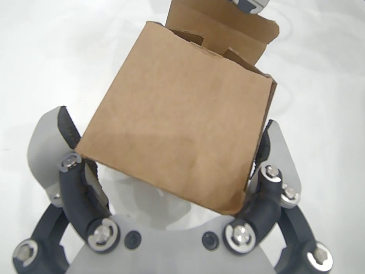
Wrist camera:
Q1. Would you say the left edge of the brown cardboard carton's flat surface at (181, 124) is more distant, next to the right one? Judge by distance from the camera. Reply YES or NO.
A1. NO

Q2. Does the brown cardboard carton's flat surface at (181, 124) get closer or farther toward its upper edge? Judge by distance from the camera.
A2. farther

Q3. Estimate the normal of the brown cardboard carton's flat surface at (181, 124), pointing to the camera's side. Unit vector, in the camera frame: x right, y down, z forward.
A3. x=0.19, y=-0.15, z=-0.97

